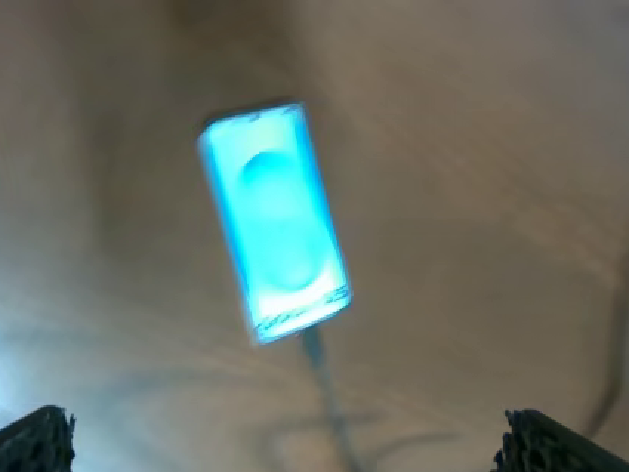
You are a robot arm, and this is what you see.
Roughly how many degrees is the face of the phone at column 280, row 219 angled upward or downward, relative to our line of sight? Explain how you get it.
Normal (right, down, forward): (0.45, 0.00, -0.89)
Result: 2 deg upward.

